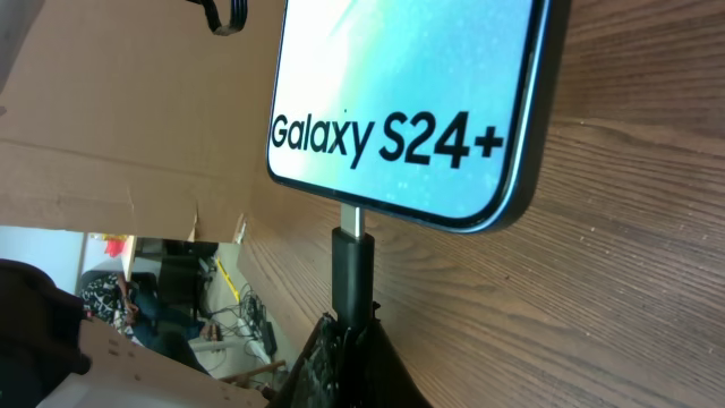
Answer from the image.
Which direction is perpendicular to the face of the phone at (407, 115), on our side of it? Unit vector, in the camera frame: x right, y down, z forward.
(-0.72, -0.09, -0.69)
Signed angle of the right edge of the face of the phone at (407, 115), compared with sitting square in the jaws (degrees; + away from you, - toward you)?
-46
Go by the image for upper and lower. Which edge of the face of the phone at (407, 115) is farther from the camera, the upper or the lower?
upper
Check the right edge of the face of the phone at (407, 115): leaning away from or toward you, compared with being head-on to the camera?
toward
